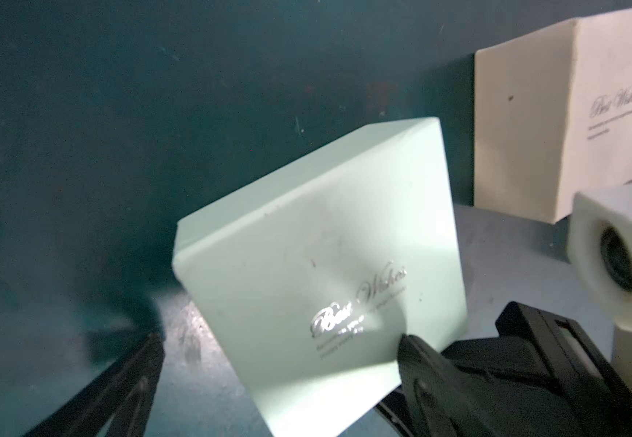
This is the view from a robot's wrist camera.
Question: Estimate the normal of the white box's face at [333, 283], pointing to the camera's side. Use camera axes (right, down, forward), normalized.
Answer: x=0.43, y=0.20, z=-0.88

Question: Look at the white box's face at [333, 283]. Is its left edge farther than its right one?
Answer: Nope.

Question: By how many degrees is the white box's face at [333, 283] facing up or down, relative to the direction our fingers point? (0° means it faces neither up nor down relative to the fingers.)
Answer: 16° up.

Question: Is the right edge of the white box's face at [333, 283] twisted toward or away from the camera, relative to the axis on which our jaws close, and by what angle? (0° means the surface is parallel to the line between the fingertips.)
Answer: 18° away from the camera.

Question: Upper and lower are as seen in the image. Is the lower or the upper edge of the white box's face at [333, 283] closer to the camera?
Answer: The upper edge.

